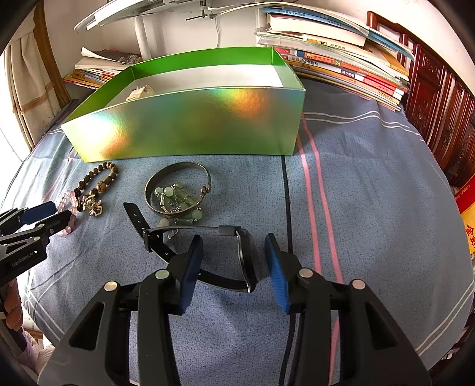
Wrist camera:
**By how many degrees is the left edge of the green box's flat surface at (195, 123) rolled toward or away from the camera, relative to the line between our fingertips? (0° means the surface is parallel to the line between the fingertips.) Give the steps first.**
Normal (right, down, forward): x=-0.05, y=0.83, z=-0.56
Line between the fingertips: x=1.00, y=0.00, z=0.02
Result: Away by 3 degrees

